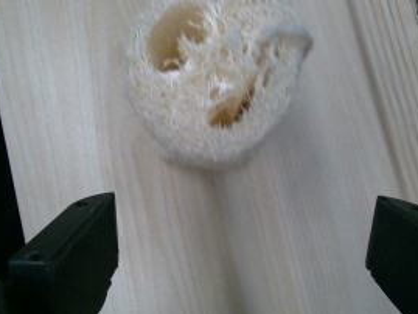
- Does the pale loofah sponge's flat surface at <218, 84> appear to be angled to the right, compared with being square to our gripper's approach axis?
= No
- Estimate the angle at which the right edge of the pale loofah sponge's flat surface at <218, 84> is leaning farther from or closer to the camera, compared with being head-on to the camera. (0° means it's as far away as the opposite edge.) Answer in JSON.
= {"direction": "closer", "degrees": 8}
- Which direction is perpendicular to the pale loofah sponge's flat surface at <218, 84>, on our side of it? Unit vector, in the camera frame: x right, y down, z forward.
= x=-0.16, y=0.00, z=-0.99
